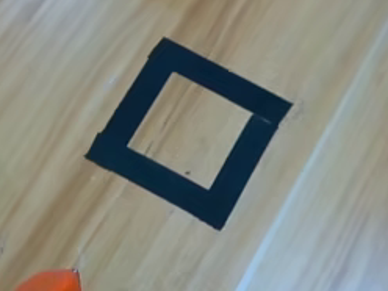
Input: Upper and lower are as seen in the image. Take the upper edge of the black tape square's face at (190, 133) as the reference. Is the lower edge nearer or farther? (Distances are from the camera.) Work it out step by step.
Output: Normal (right, down, forward): (-0.04, -0.38, -0.92)
Result: nearer
